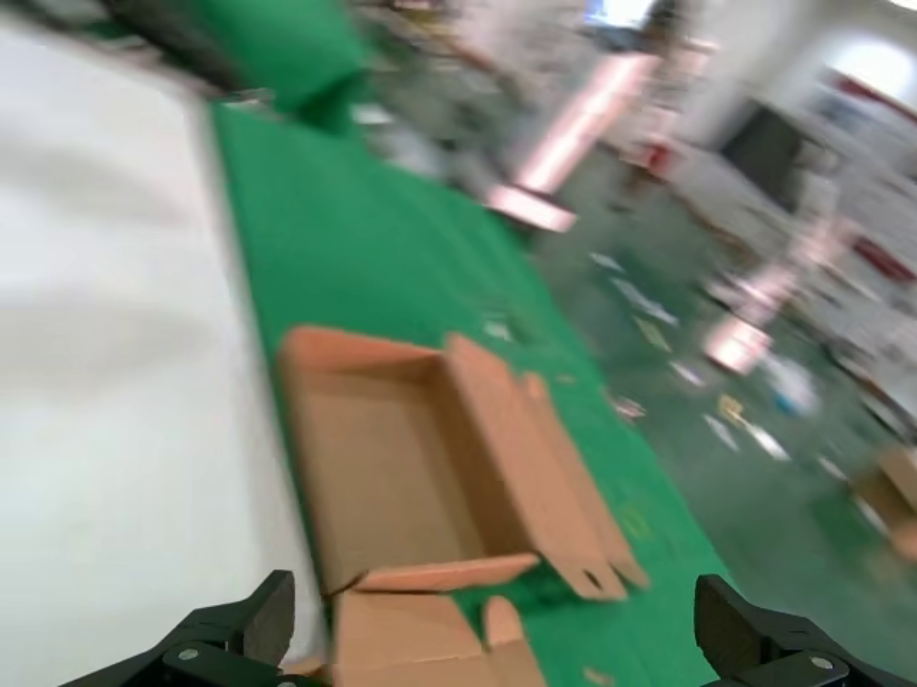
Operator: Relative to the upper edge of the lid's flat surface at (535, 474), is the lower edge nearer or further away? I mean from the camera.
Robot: nearer
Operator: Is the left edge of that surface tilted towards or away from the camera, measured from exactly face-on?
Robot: towards
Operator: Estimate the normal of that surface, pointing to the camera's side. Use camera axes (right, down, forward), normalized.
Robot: [0.75, -0.60, -0.28]
